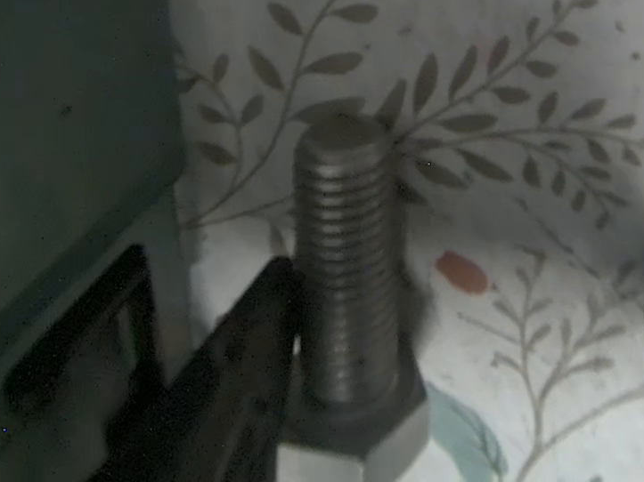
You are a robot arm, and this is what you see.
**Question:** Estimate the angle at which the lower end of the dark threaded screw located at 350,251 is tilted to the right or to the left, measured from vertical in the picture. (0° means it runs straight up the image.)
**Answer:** 1 deg to the right

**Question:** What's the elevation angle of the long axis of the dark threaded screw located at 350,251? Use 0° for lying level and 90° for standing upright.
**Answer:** 9 deg

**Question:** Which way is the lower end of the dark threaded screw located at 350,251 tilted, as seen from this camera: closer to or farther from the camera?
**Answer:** farther from the camera

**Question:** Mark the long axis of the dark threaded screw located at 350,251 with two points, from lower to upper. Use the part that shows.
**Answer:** 351,407 and 348,118

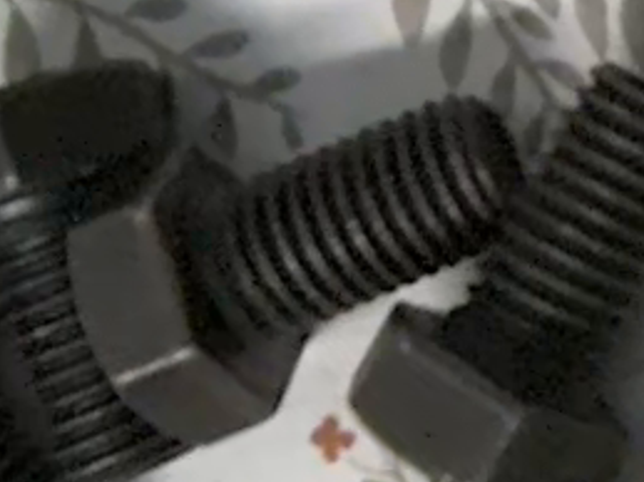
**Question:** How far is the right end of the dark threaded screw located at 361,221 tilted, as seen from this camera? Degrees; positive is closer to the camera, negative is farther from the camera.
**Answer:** 19

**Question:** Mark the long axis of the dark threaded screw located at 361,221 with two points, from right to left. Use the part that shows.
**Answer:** 516,146 and 196,302

